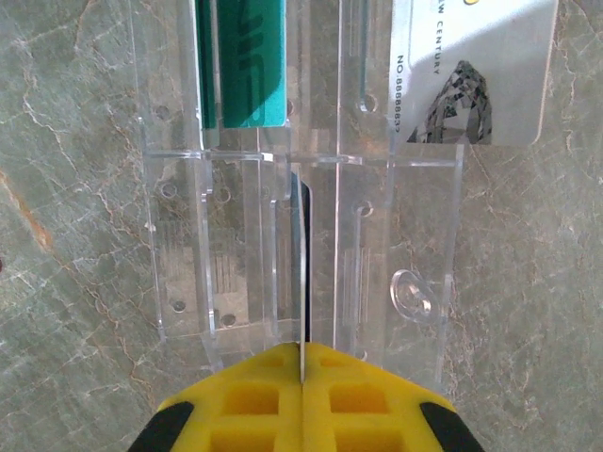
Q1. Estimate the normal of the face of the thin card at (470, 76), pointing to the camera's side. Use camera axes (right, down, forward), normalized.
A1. (-0.89, 0.11, -0.44)

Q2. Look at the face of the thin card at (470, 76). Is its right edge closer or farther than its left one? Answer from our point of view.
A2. closer

